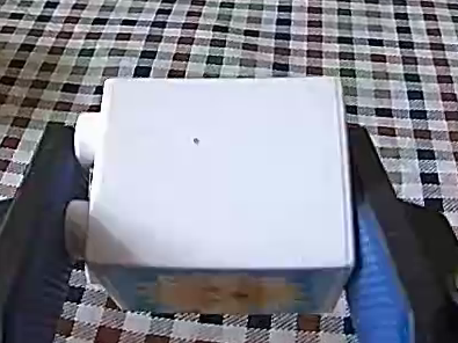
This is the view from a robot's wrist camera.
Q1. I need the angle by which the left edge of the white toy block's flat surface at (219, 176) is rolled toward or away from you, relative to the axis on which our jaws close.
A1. Away from me by 3 deg.

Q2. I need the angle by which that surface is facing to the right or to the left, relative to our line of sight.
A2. To the left by 1 deg.

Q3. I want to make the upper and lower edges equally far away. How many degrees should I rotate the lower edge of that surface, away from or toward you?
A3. Turn it away from me by 23 deg.

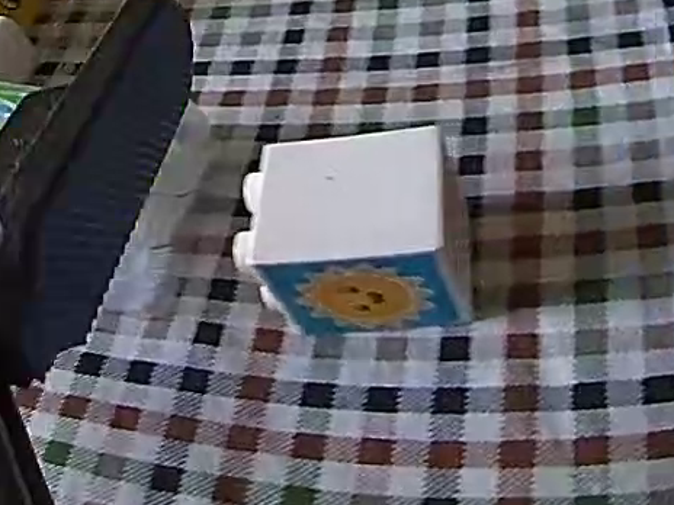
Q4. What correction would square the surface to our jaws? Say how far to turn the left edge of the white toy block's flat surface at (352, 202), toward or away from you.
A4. Turn it toward me by 11 deg.

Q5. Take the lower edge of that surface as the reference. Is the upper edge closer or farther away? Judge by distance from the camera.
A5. Farther away.

